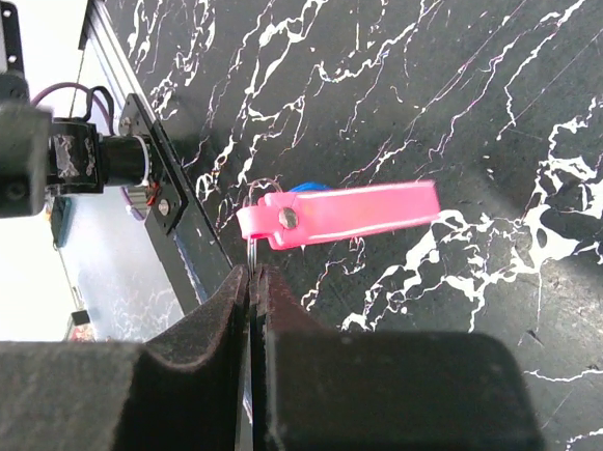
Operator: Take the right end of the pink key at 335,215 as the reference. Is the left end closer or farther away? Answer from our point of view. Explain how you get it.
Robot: Ends: left 238,227; right 438,202
Axis, right to left (right, down, forward): [-0.82, 0.11, -0.56]
Result: closer
